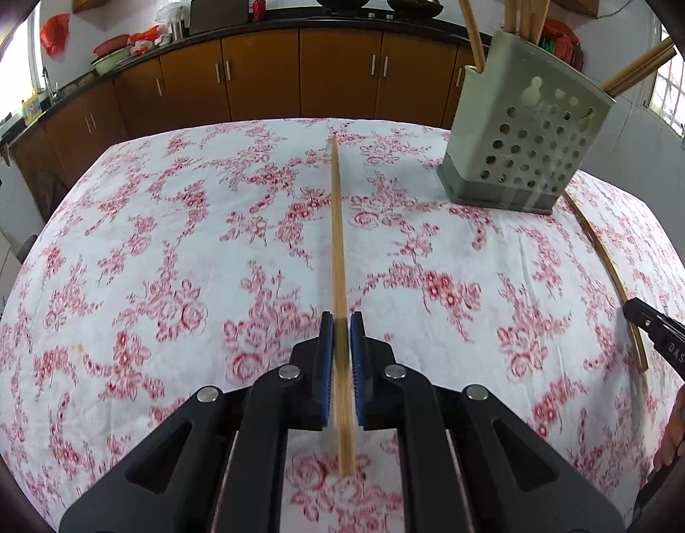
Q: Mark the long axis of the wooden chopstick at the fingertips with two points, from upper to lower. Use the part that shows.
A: (334, 135) and (346, 475)
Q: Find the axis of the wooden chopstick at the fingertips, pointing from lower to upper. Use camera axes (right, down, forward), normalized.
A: [-0.04, -0.82, 0.58]
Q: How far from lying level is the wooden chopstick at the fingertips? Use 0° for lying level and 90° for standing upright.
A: 0°
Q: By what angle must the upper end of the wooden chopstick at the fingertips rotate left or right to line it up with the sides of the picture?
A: turn it right by 2°
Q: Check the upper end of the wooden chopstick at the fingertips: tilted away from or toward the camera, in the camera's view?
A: away
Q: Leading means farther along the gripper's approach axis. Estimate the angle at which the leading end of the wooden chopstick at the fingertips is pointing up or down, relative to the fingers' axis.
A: up by 37°
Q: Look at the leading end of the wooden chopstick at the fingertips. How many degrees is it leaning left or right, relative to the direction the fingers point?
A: left by 2°
